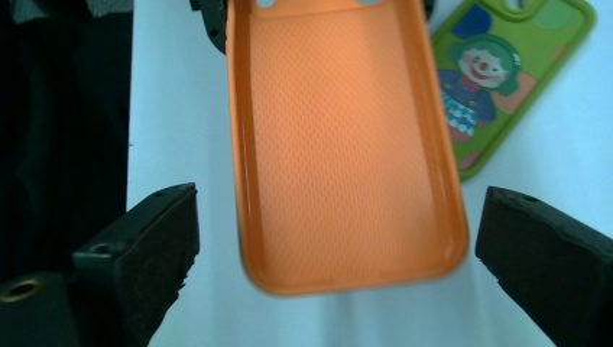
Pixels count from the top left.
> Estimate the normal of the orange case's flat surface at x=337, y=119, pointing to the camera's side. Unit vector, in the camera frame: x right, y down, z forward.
x=-0.02, y=-0.18, z=-0.98
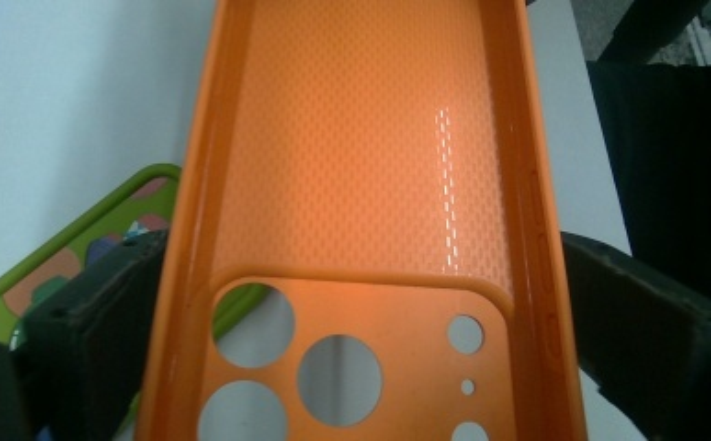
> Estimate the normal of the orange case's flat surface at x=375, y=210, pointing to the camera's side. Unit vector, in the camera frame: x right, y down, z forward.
x=0.09, y=-0.35, z=-0.93
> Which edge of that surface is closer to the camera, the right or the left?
The left edge.
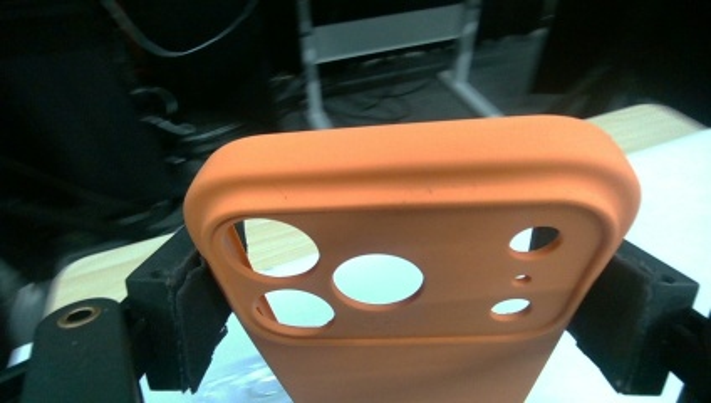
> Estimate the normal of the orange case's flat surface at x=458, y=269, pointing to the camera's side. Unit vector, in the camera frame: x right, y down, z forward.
x=-0.04, y=0.66, z=-0.75
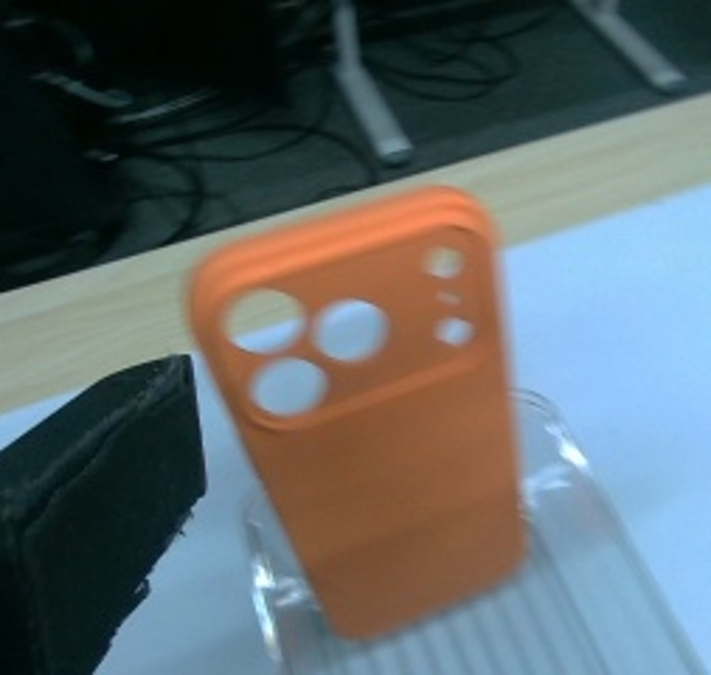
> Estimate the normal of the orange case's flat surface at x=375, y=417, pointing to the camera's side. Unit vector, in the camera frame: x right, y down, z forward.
x=0.24, y=0.52, z=-0.82
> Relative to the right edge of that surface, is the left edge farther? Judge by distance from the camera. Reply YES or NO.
NO
